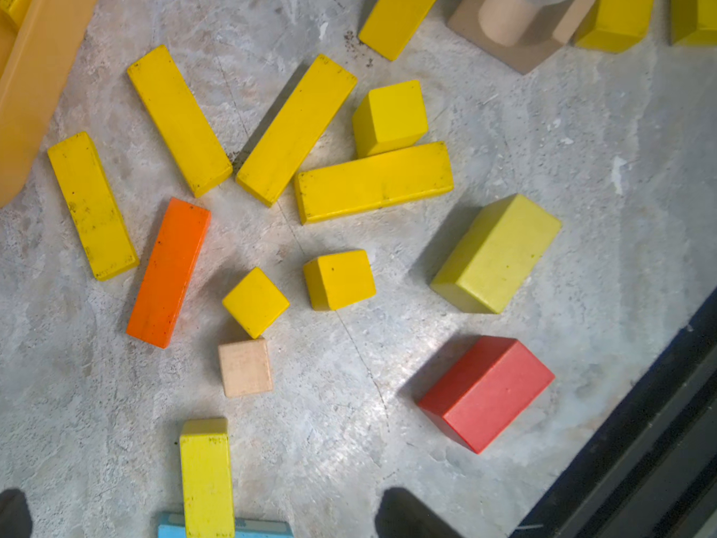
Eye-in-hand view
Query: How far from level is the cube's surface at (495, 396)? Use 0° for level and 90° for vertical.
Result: 1 deg
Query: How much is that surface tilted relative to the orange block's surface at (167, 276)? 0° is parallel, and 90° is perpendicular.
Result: 0 deg
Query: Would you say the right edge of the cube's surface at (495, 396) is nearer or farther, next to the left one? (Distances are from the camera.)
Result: Farther
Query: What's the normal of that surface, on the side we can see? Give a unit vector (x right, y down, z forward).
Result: (0.31, -0.10, -0.94)
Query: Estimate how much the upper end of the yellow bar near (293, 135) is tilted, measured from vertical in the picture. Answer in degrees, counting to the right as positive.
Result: 31
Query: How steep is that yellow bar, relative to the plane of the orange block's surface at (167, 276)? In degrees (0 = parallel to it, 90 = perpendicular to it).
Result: 1 deg
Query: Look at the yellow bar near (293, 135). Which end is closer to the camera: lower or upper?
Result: Lower
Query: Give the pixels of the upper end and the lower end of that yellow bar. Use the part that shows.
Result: (337, 63) and (255, 197)
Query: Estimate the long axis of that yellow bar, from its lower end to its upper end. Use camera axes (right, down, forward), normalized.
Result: (0.50, -0.83, 0.24)
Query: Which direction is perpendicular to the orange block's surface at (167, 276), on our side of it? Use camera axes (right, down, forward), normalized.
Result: (0.32, -0.10, -0.94)
